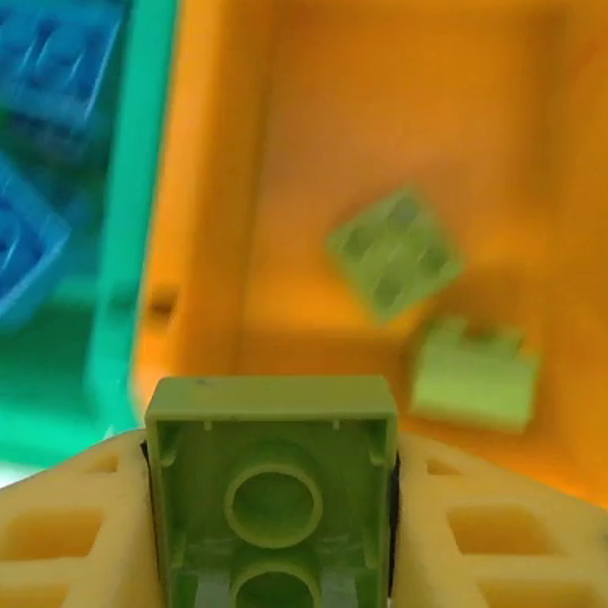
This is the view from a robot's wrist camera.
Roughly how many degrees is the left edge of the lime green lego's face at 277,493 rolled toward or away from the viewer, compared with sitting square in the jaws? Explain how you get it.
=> Normal (right, down, forward): [0.03, 0.29, -0.96]
Line between the fingertips: [1.00, -0.01, 0.05]
Result: away by 1°
